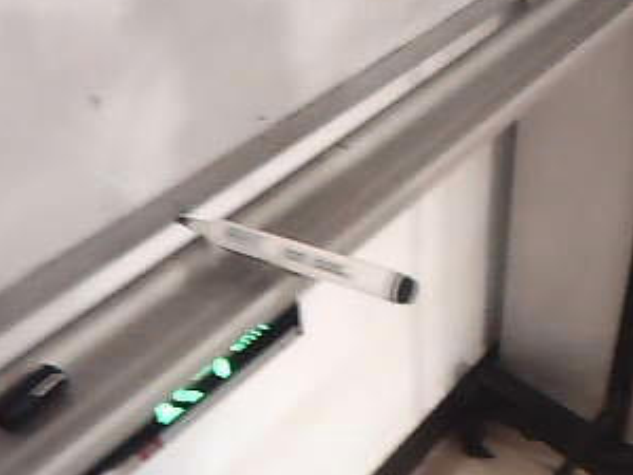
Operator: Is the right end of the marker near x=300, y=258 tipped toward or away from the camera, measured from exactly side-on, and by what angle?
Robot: toward by 34°
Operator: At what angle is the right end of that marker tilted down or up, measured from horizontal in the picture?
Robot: down by 17°
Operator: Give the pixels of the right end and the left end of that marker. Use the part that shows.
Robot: x=416, y=293 and x=177, y=220
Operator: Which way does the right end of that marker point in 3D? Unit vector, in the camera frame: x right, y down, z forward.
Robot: x=0.81, y=0.23, z=-0.54
